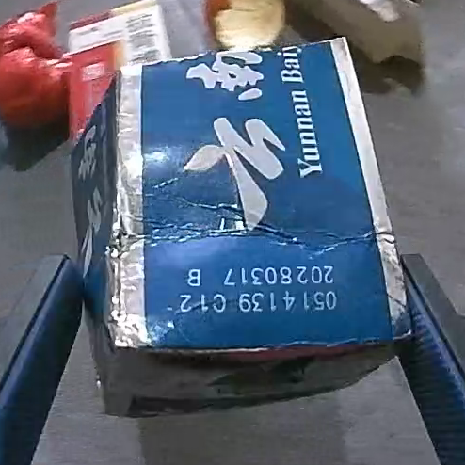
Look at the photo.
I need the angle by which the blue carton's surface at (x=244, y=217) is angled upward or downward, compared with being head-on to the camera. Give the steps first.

Normal (right, down, forward): (0.13, -0.43, -0.89)
Result: Upward by 28 degrees

